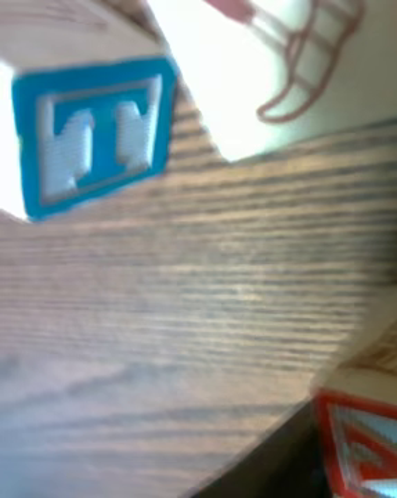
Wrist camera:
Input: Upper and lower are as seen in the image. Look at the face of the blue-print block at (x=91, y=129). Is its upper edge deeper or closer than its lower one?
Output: Closer.
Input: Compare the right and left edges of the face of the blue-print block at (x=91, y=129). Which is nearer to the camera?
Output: The left edge.
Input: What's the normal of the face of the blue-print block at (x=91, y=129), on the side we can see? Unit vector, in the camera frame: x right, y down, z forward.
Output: [0.73, 0.52, -0.45]
